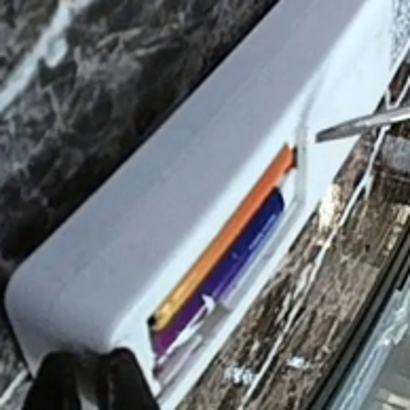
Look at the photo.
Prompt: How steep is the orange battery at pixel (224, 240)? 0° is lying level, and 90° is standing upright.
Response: 2°

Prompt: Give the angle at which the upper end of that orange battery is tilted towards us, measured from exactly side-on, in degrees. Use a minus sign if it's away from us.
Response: -34

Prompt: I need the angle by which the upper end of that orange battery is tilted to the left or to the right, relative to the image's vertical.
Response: 38° right

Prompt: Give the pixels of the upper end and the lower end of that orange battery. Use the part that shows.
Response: (293, 148) and (151, 329)

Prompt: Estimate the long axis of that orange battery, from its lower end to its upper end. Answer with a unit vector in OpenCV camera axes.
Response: [0.52, -0.64, 0.57]

